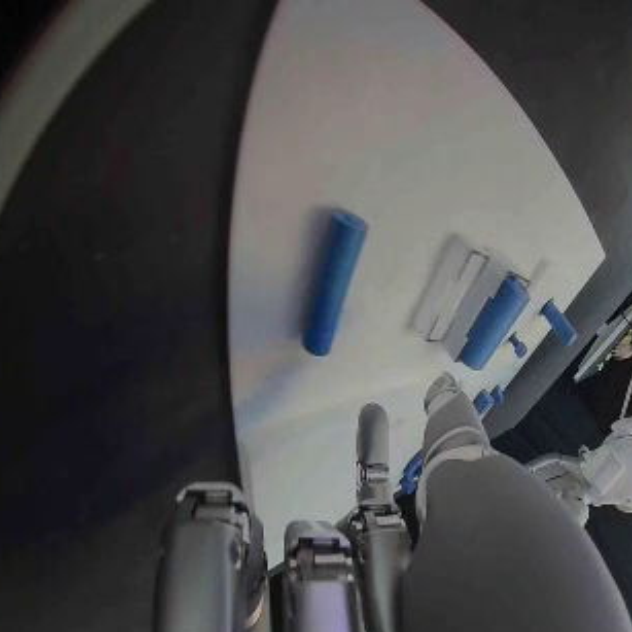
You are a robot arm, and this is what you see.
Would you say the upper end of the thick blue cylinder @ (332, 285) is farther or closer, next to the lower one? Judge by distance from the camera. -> Closer
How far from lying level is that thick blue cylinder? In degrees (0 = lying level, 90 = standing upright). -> 1°
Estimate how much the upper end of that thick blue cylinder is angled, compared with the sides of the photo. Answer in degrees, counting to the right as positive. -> 15
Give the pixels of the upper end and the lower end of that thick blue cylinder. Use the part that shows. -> (353, 215) and (314, 354)
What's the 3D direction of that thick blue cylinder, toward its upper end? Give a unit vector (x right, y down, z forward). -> (0.23, -0.83, -0.51)
